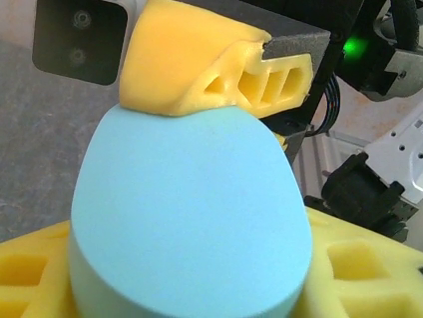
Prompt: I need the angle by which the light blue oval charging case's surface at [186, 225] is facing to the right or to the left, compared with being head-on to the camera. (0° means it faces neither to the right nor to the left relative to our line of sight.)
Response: Right by 12 degrees.

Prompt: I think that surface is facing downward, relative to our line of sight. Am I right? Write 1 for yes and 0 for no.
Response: 0

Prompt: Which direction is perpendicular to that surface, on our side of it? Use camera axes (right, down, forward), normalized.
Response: x=0.20, y=-0.73, z=-0.65

